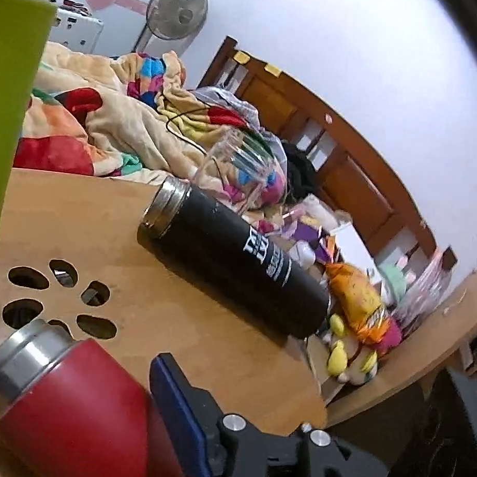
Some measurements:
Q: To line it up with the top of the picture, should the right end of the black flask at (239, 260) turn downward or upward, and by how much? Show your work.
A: Ends: right (320, 326); left (151, 201)
Result: turn it up by 37°
